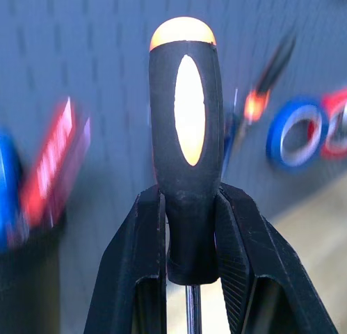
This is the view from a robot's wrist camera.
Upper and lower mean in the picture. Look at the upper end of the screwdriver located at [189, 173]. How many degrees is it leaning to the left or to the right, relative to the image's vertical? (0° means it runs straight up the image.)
1° left
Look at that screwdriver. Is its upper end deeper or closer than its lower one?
closer
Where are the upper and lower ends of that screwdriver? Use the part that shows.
[185, 16] and [192, 333]
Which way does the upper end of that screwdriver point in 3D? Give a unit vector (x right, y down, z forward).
[-0.03, -0.99, -0.11]
